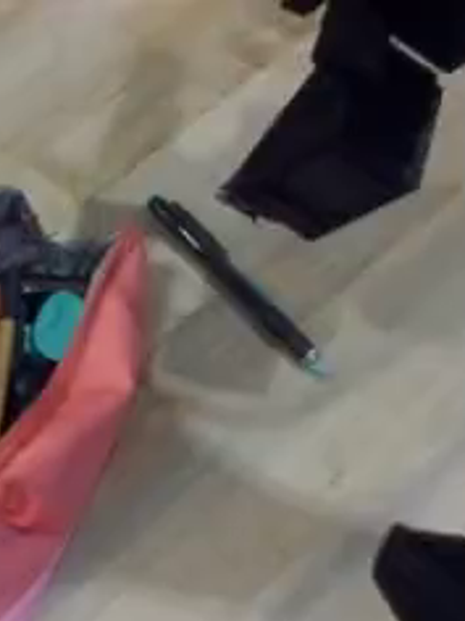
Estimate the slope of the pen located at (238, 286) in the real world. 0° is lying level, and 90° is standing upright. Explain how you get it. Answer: Ends: upper (152, 197); lower (325, 376)
Axis, lower to upper (right, down, forward): (-0.66, -0.71, 0.22)
Up: (0.22, -0.47, -0.85)
Result: 0°
